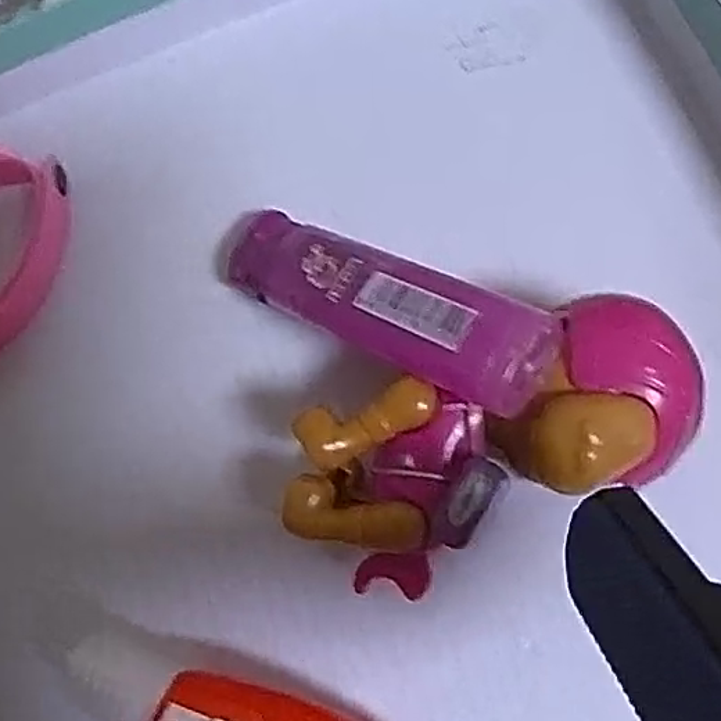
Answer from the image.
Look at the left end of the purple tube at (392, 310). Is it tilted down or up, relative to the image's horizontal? up
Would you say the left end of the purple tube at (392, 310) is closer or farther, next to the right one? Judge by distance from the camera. farther
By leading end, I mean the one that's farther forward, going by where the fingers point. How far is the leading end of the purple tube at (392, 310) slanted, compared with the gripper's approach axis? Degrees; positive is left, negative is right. 33
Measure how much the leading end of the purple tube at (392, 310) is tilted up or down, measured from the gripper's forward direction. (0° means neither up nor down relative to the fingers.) up by 3 degrees
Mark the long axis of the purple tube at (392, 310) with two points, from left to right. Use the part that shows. (233, 239) and (549, 381)
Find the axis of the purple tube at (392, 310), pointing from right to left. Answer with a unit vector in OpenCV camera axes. [-0.68, -0.36, 0.64]
